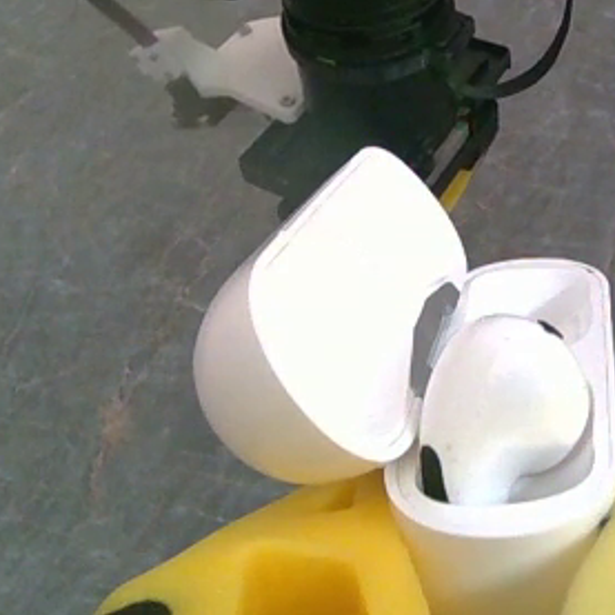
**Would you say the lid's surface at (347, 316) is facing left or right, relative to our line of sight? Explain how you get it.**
Normal (right, down, forward): x=0.71, y=-0.52, z=-0.48
Result: right

